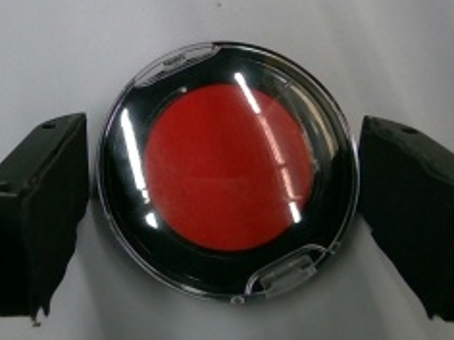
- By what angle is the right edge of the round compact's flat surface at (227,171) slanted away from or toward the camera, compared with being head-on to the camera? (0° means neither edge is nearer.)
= 5 deg away
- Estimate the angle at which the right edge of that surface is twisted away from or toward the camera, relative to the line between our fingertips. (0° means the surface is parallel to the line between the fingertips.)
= 1 deg toward
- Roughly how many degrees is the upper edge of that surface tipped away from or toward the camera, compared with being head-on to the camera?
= 7 deg away
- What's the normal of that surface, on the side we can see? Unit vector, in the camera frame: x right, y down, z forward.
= (0.09, -0.13, -0.99)
